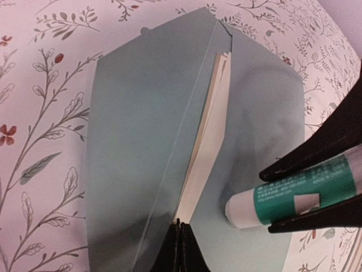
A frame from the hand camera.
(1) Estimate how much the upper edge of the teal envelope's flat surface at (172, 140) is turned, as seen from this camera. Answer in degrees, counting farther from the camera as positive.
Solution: 14
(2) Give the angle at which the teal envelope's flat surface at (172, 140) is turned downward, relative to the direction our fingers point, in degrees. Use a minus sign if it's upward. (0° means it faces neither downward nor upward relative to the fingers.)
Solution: -41
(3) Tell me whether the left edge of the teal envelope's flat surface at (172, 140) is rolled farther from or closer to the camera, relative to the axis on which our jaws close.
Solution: closer to the camera
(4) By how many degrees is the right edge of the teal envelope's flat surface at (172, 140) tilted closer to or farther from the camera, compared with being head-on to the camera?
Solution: 18 deg farther from the camera
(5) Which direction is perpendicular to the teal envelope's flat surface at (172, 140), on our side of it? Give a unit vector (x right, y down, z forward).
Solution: x=0.35, y=-0.25, z=-0.90
